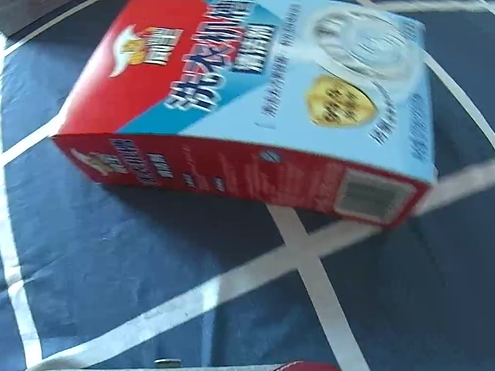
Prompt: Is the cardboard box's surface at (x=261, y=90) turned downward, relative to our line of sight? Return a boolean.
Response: False

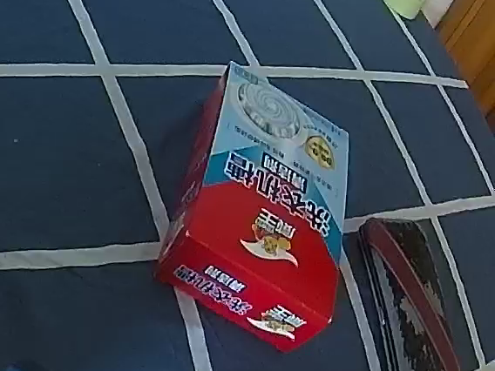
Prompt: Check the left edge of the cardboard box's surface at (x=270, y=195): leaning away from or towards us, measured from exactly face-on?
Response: Towards us.

